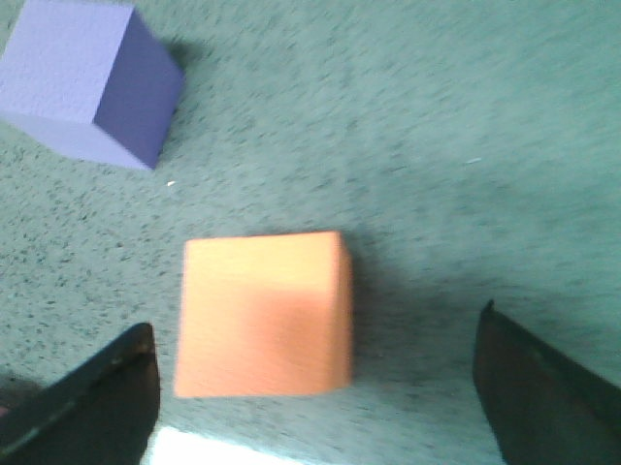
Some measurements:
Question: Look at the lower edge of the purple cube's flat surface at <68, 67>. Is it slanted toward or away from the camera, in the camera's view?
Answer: toward the camera

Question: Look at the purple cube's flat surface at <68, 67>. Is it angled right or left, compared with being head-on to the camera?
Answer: left

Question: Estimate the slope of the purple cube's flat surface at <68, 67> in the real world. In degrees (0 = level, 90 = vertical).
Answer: 2 deg

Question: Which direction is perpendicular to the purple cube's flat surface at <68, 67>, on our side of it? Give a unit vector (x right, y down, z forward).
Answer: x=-0.17, y=-0.22, z=-0.96

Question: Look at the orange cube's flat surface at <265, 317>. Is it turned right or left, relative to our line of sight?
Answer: left

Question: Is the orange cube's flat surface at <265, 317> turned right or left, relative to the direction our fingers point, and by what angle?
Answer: left by 9 deg

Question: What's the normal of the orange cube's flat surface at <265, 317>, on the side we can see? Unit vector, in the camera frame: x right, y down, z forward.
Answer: x=-0.15, y=-0.23, z=-0.96

